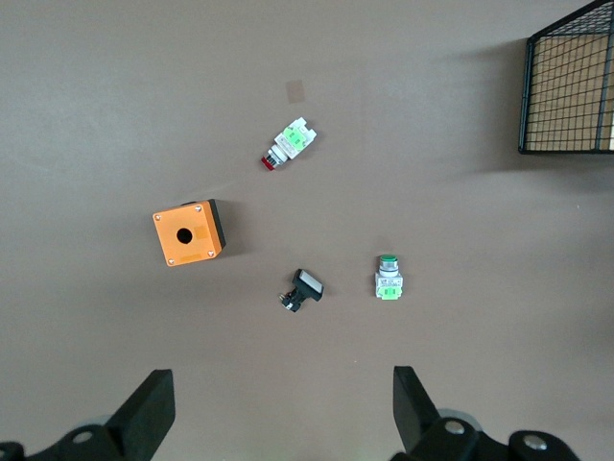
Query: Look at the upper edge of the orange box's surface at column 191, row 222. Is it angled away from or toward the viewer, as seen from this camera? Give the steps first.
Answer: Normal (right, down, forward): (-0.02, 0.19, -0.98)
Result: Toward the viewer.
